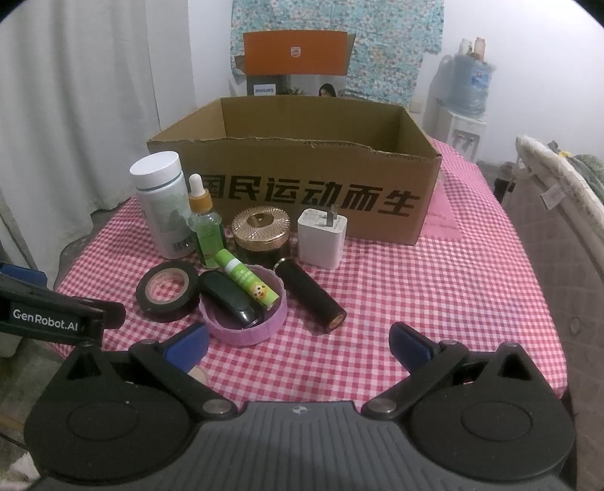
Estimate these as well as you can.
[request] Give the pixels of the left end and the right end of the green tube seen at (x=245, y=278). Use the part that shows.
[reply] (x=218, y=251) and (x=274, y=305)
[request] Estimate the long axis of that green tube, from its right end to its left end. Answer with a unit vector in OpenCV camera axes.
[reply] (-0.74, -0.62, 0.27)
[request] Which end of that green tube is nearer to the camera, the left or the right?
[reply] right
